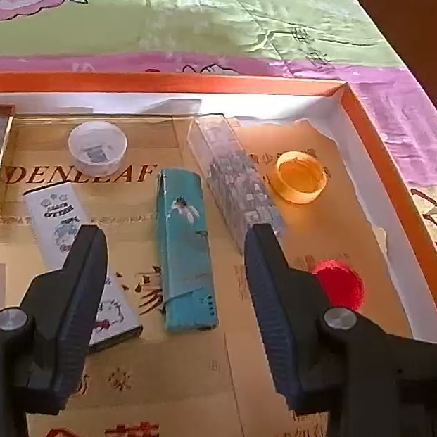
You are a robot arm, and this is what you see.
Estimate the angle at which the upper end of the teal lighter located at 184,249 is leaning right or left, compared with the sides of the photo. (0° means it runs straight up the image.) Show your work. Ends: upper 175,167; lower 192,331
Result: 6 degrees left
